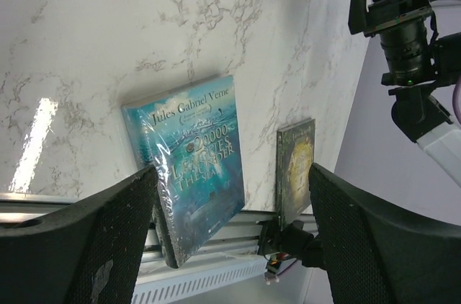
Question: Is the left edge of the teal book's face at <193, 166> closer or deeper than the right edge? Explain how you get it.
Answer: Normal (right, down, forward): (0.77, 0.20, -0.60)
Result: Closer.

